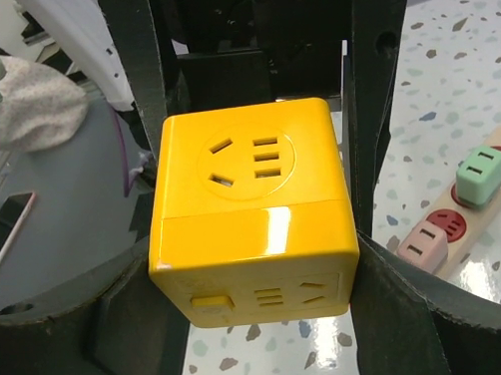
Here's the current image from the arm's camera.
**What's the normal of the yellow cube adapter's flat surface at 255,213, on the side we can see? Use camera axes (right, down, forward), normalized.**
x=-0.15, y=-0.55, z=-0.82

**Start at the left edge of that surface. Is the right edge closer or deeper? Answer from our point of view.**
closer

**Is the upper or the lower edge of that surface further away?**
upper

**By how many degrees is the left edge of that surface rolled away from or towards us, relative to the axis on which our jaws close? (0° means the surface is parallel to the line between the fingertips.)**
away by 7°

